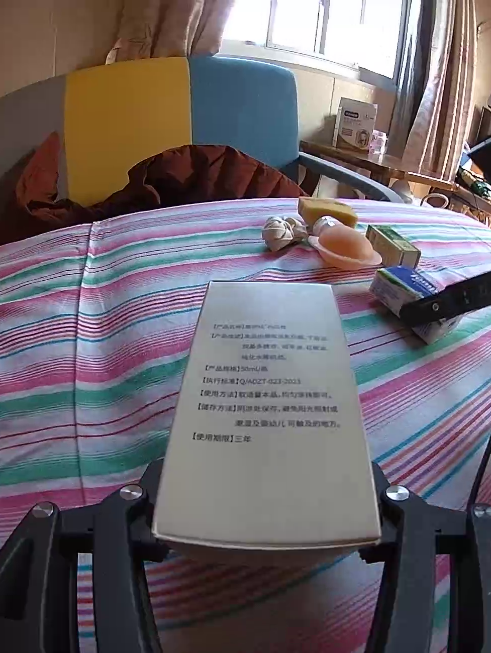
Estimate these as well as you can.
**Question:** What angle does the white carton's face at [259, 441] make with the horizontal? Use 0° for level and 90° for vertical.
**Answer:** 6°

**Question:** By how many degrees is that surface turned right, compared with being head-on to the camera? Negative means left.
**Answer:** -1

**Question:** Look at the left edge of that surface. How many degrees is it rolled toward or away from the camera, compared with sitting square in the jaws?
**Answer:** away from the camera by 1°

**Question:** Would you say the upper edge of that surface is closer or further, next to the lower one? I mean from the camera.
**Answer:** further

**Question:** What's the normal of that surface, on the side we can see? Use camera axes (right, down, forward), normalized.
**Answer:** [-0.04, -0.76, -0.65]

